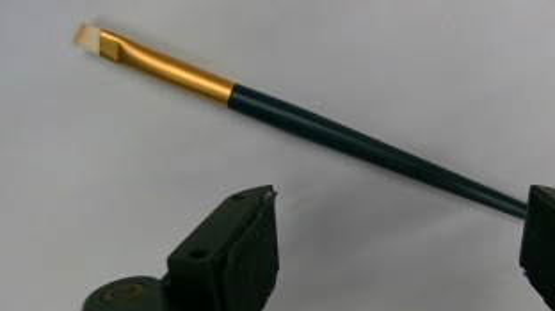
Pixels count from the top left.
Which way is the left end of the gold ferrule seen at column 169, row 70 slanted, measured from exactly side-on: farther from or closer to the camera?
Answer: farther from the camera
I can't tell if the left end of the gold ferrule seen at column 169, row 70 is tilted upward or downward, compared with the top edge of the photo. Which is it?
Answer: upward
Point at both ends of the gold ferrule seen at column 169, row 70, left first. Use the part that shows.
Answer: column 98, row 40 and column 230, row 94
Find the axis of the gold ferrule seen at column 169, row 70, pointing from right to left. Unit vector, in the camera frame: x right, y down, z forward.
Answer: [-0.93, -0.35, 0.08]
